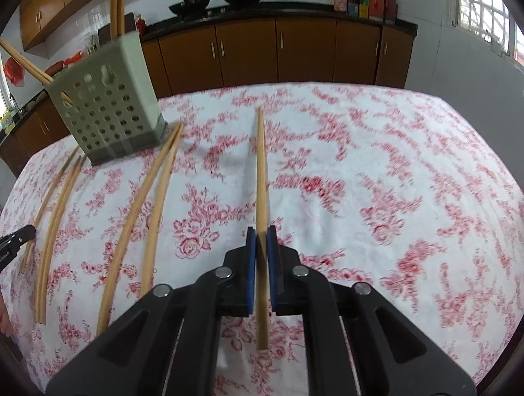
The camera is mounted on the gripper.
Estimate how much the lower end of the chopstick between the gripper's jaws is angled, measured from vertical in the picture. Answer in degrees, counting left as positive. 0
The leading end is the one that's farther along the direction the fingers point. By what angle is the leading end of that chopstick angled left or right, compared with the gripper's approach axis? 0°.
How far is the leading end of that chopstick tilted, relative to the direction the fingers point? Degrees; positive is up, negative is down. 32
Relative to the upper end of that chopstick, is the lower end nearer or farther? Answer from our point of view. Nearer.
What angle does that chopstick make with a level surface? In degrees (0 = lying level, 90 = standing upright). 2°.
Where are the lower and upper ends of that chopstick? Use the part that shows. (x=262, y=349) and (x=260, y=106)
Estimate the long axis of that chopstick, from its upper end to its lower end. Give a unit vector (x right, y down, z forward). (0.01, 0.78, -0.62)
